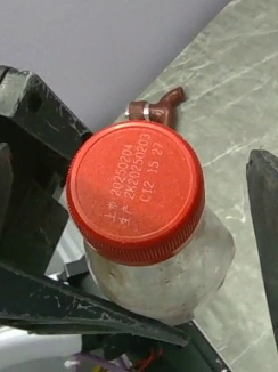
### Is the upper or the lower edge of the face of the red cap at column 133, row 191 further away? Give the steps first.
Normal (right, down, forward): x=-0.18, y=-0.33, z=-0.93
Result: Upper

